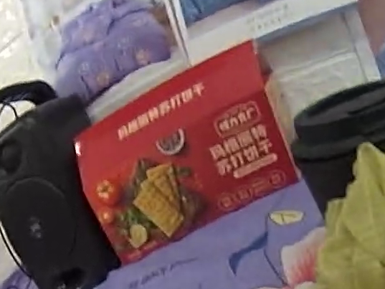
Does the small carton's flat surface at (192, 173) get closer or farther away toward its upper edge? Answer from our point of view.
closer

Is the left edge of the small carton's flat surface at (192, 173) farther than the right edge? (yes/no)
yes

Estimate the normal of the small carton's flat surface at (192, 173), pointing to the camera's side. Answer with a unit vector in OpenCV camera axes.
(-0.22, 0.25, -0.94)

